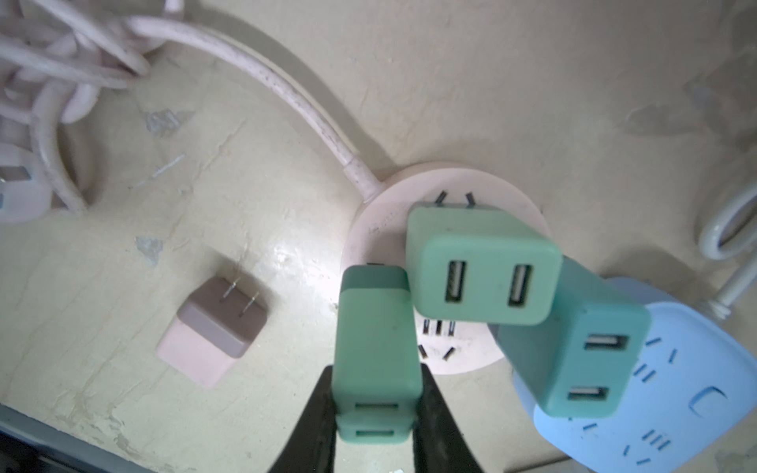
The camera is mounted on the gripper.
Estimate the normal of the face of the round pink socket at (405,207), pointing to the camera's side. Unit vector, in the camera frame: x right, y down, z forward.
x=-0.03, y=0.30, z=-0.95

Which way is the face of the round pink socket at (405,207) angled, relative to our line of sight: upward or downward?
Downward.

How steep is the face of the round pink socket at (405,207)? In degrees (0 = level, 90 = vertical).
1 deg.

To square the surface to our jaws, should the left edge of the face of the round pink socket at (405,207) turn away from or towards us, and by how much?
Turn it towards us by 3 deg.

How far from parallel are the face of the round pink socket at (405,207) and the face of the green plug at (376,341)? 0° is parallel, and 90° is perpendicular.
67 deg.

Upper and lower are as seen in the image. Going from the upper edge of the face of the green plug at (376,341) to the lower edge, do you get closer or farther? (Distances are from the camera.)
Closer.

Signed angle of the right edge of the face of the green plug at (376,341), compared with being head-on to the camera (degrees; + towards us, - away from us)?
0

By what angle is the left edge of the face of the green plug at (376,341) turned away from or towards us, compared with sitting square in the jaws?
Away from us by 1 deg.

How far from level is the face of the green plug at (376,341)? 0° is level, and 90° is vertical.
68 deg.

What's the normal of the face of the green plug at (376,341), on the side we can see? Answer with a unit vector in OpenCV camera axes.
x=0.00, y=-0.76, z=-0.65

